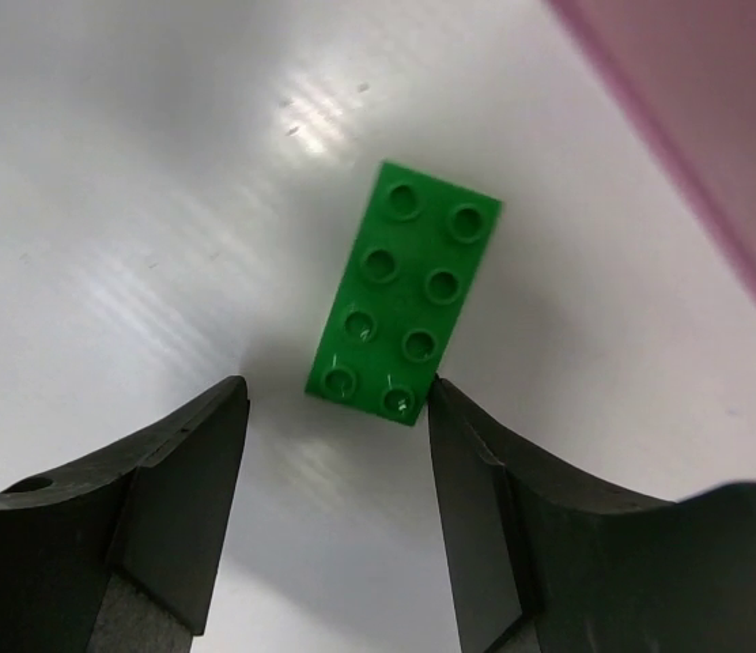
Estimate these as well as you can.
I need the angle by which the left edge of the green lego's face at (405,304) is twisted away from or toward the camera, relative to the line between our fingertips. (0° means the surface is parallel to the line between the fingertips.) away from the camera by 1°
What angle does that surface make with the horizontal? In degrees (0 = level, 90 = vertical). 3°
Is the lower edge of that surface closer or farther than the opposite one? farther
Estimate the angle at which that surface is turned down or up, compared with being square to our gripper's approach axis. up by 37°
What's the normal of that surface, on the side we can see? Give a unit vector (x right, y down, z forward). [0.01, 0.22, -0.98]
